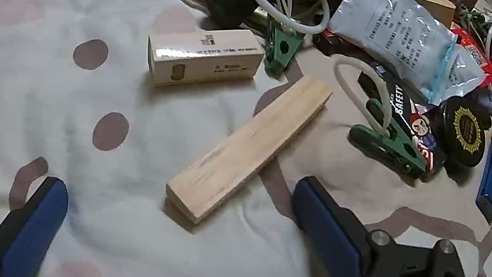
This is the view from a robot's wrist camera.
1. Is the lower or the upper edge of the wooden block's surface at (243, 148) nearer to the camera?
the lower edge
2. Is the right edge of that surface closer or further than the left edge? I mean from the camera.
further
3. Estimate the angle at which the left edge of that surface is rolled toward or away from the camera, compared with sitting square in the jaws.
2 degrees toward the camera
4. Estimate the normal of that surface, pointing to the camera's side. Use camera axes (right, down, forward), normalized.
(0.24, -0.52, -0.82)
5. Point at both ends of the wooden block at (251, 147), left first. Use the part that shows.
(174, 207) and (323, 81)
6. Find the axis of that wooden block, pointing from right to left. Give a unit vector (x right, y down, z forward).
(-0.66, 0.53, -0.53)
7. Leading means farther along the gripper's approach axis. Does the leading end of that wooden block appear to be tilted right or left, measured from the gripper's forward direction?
right
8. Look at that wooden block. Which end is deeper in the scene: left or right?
the right end
